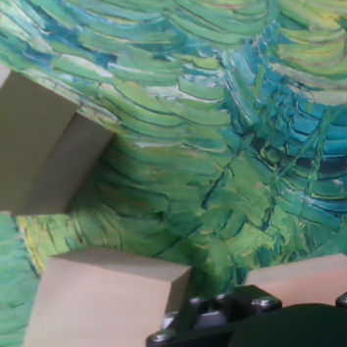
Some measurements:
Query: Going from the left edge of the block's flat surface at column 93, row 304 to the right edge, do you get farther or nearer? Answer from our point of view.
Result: Nearer
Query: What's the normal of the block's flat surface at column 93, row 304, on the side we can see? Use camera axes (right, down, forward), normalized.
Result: [-0.23, -0.05, -0.97]
